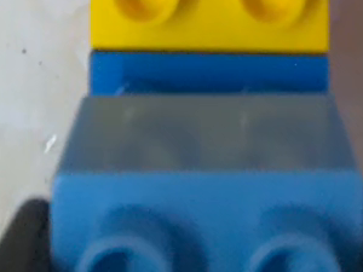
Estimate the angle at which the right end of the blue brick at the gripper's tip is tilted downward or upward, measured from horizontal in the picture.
1 deg down.
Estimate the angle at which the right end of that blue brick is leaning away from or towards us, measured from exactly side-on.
1 deg towards.
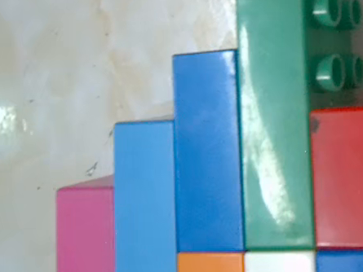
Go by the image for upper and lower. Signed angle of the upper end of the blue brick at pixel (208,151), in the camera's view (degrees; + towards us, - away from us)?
7
